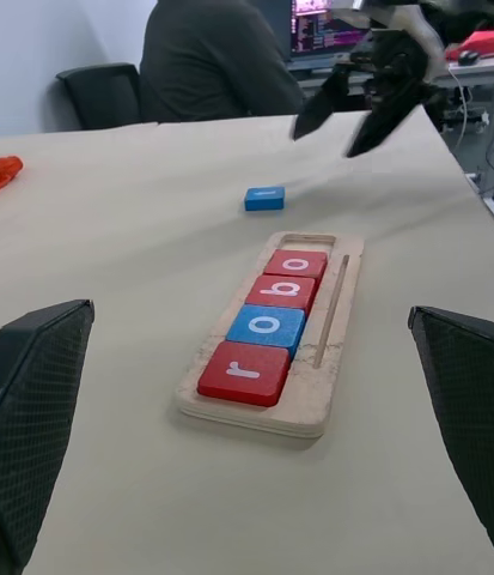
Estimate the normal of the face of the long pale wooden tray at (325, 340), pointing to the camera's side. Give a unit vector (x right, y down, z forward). (0.04, -0.86, -0.51)
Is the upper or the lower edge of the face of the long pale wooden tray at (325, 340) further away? Upper
